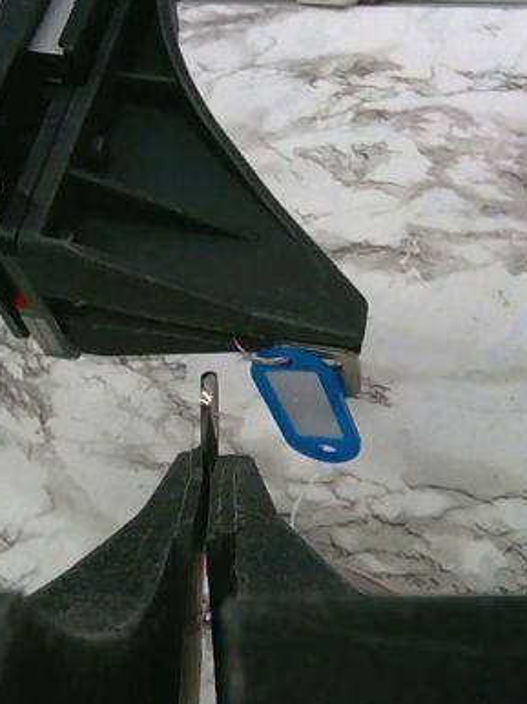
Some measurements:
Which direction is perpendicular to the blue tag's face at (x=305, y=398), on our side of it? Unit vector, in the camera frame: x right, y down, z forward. (-0.20, 0.61, -0.77)
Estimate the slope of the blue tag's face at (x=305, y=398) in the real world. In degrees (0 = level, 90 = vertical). 72°
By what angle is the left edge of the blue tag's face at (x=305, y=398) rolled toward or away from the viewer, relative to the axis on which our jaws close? Away by 14°
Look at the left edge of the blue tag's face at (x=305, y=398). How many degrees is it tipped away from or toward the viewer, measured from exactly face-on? Away by 12°
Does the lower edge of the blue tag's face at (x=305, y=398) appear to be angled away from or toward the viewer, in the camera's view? Away
